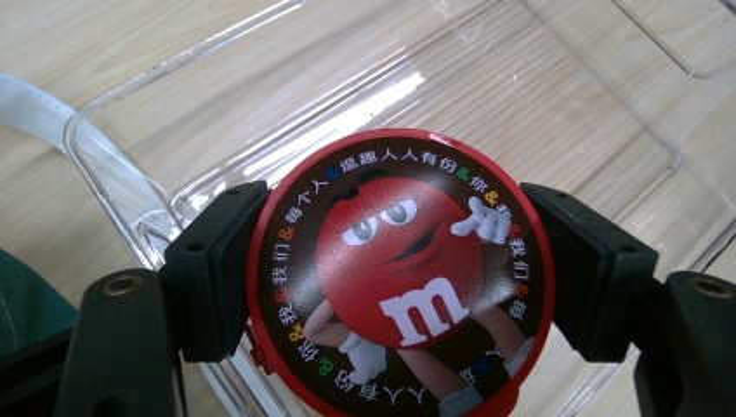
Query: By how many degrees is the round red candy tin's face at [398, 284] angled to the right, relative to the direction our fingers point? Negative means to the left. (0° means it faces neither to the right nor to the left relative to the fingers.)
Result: -1
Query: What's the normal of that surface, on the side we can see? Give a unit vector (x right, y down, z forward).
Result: x=-0.01, y=-0.23, z=-0.97
